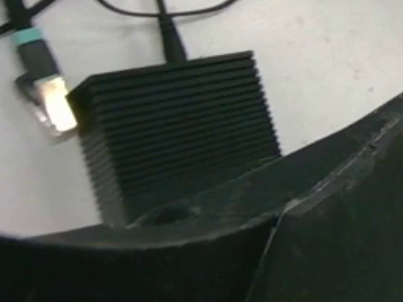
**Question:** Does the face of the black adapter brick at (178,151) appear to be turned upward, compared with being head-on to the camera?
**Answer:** Yes.

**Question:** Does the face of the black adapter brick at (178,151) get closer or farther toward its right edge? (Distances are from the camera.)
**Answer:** Farther.

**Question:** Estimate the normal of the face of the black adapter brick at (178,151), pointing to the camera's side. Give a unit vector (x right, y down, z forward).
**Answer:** (0.33, -0.22, -0.92)

